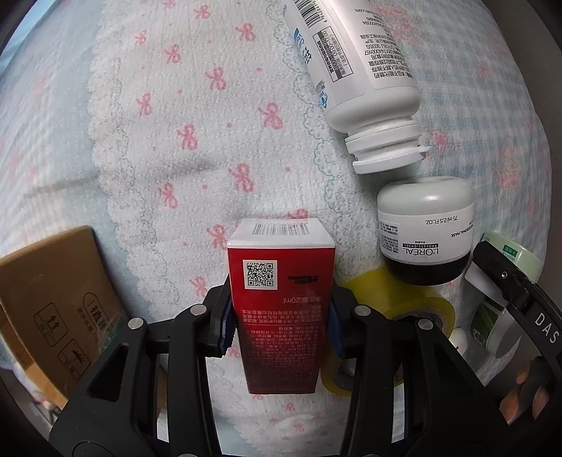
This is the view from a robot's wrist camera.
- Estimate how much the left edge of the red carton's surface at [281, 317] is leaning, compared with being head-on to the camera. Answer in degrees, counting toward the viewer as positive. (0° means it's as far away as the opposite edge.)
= 2
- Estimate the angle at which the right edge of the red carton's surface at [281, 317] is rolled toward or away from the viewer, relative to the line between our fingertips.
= 1° away from the viewer
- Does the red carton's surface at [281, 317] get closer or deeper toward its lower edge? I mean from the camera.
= deeper
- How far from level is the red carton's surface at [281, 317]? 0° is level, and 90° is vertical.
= 2°
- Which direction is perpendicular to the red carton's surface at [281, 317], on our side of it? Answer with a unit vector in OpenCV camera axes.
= [0.02, 0.28, -0.96]
